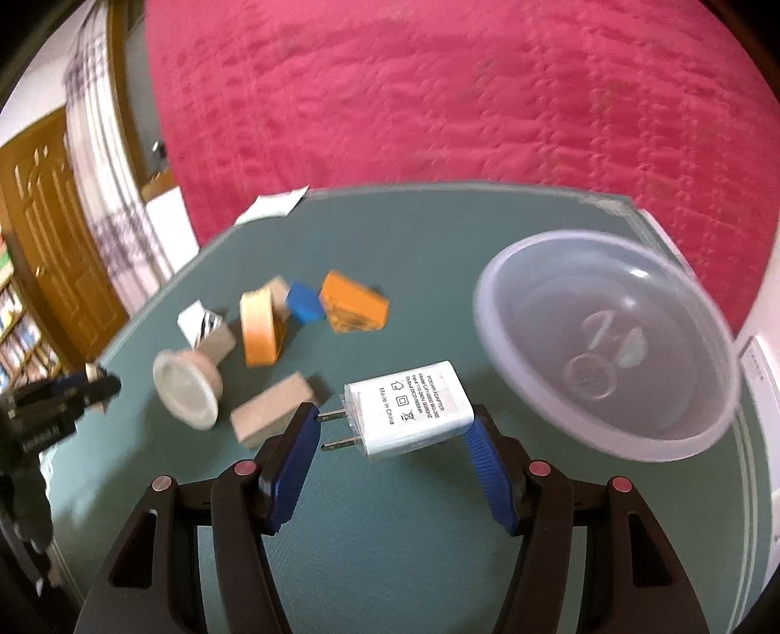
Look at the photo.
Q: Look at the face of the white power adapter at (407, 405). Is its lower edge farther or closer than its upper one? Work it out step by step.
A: Normal (right, down, forward): [-0.08, -0.64, -0.77]
Result: closer
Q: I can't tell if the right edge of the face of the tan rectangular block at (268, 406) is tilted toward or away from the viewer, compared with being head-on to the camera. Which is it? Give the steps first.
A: Normal (right, down, forward): [-0.16, -0.74, -0.66]
Result: toward the viewer
